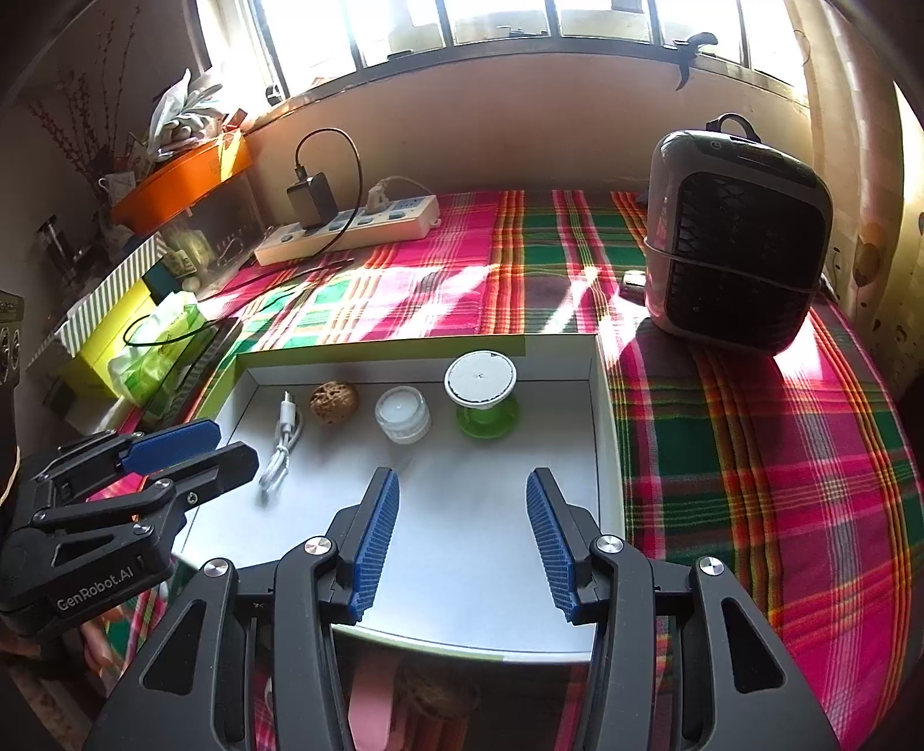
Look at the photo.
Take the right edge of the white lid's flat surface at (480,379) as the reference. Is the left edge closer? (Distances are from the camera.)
No.
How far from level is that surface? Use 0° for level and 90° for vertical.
3°.
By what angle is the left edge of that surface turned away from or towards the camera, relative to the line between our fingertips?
11° away.
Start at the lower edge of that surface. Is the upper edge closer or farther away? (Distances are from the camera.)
Farther away.
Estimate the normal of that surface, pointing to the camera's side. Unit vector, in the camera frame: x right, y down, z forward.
[-0.18, -0.64, -0.75]
